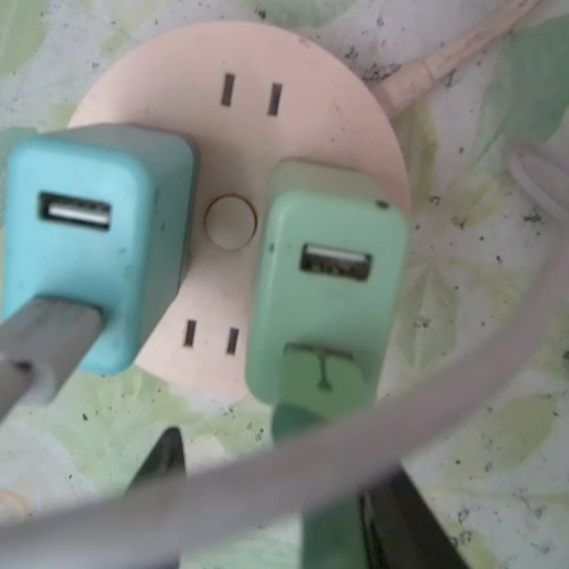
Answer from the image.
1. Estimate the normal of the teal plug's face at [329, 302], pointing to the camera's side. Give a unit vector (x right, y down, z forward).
x=0.00, y=0.36, z=-0.93
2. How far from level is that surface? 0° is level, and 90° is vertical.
2 degrees
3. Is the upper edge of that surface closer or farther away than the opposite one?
closer
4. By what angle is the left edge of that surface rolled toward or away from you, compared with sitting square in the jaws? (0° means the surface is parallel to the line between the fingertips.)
away by 2 degrees
